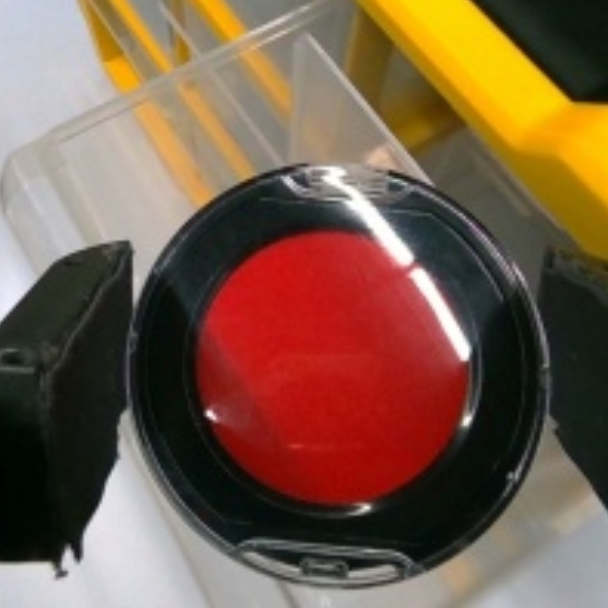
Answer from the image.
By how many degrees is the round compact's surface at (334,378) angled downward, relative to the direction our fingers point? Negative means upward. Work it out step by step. Normal (right, down, forward): (0.04, -0.18, -0.98)
Fingers: (-0.06, -0.39, 0.92)
Result: -33
